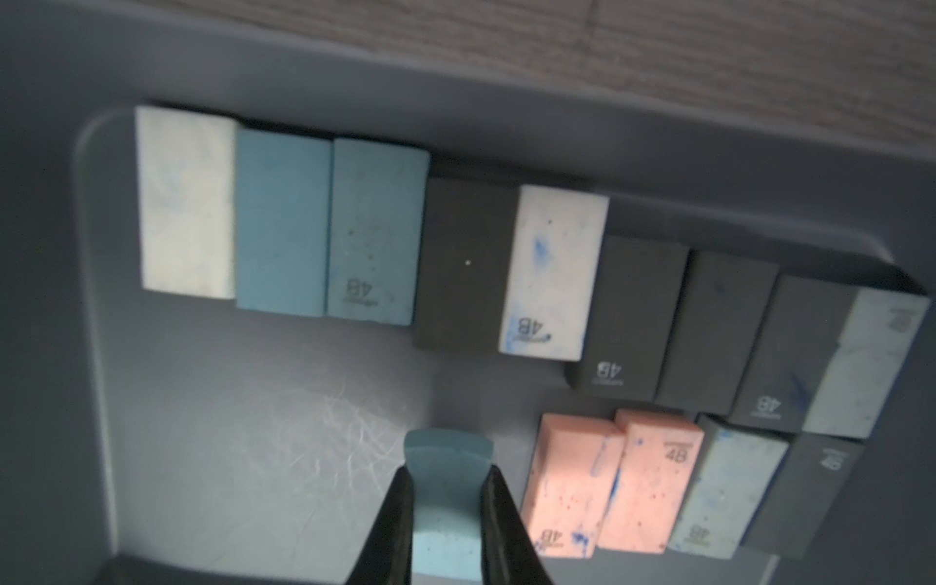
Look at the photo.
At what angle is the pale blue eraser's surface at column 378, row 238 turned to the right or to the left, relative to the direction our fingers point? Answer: 1 degree to the right
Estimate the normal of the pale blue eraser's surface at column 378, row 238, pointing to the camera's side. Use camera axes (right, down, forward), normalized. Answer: x=0.06, y=0.22, z=-0.97
